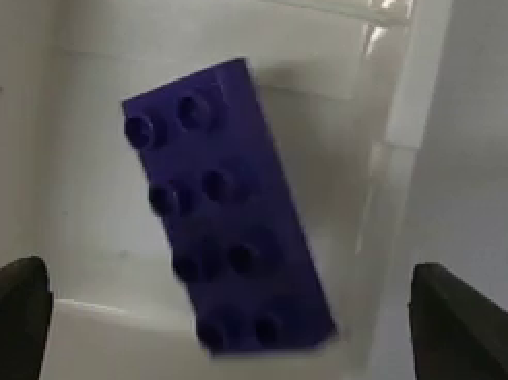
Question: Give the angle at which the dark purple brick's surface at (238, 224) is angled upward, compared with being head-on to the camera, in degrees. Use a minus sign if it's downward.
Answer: -13

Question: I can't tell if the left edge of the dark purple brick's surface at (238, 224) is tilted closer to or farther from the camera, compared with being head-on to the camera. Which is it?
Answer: farther

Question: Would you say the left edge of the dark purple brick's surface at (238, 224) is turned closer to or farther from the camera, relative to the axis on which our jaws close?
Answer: farther

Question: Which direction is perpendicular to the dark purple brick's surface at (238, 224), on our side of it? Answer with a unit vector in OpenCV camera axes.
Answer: [-0.31, 0.17, -0.94]

